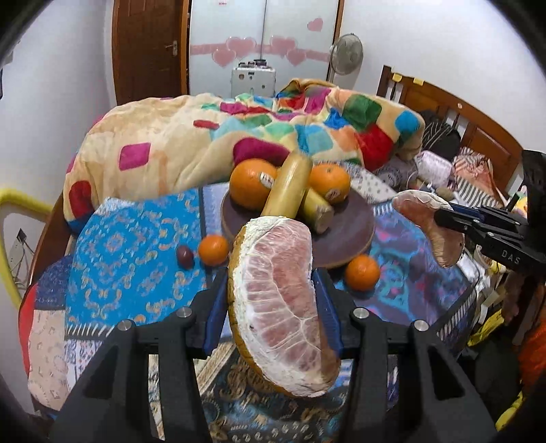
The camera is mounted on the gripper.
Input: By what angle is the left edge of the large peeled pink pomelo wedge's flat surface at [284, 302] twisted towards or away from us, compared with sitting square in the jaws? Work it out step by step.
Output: Normal (right, down, forward): x=0.36, y=-0.60, z=-0.72
Line between the fingertips: x=1.00, y=0.01, z=0.01
Result: 20 deg towards
